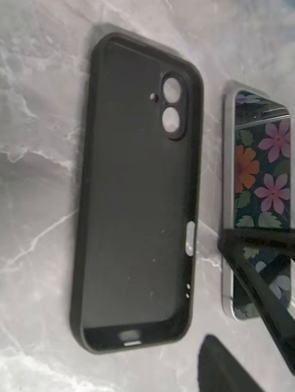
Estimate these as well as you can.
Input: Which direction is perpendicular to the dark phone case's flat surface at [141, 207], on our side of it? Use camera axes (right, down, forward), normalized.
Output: [0.66, -0.01, -0.75]
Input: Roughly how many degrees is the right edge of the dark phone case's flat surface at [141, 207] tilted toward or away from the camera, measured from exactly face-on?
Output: 40 degrees away
